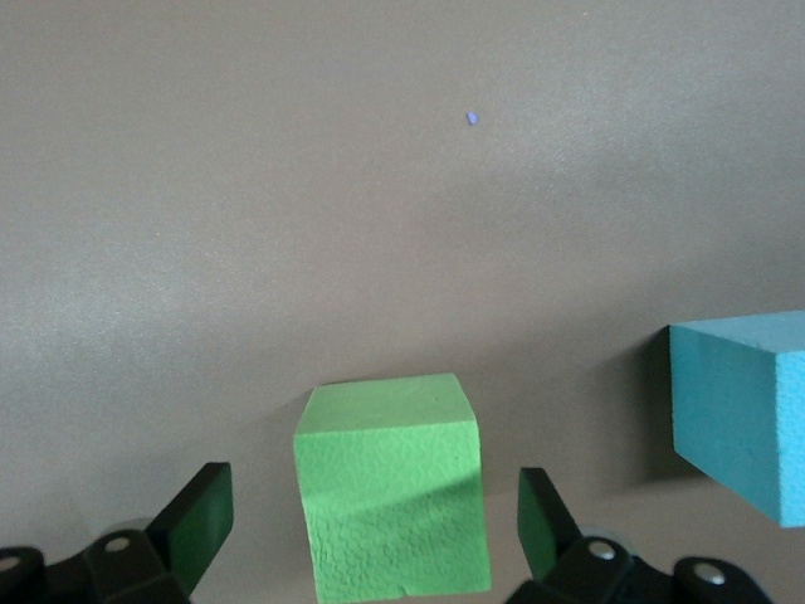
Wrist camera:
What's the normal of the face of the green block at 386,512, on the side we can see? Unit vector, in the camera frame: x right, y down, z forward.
[0.01, 0.10, -1.00]
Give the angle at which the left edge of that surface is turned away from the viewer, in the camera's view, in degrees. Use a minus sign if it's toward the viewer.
2
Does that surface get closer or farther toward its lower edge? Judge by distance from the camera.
farther
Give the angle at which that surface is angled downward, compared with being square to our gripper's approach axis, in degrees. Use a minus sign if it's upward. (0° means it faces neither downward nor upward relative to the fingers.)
1
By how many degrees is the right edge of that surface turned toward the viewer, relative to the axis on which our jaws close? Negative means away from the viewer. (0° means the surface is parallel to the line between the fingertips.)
-1
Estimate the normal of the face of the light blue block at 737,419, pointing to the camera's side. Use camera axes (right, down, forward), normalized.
[-0.99, 0.09, 0.04]
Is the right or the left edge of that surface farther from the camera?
left
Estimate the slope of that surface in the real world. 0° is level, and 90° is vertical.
88°
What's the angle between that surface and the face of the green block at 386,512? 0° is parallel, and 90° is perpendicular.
88°
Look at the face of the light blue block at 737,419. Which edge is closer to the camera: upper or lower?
upper
